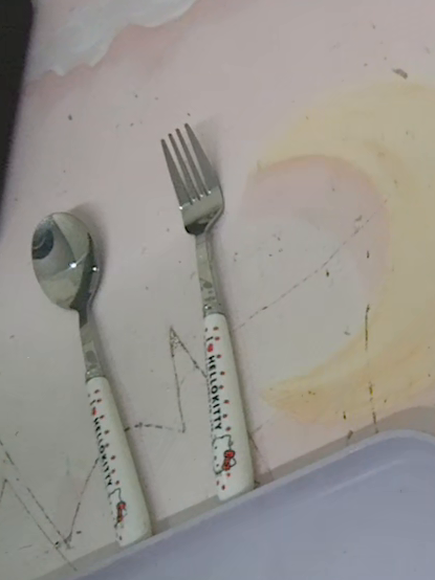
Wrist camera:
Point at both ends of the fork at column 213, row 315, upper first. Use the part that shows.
column 188, row 124 and column 238, row 497

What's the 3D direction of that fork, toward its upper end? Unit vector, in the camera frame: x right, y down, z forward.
[-0.10, -0.80, 0.60]

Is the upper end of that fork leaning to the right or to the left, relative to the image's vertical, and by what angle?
8° left

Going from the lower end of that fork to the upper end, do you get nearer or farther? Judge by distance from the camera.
farther

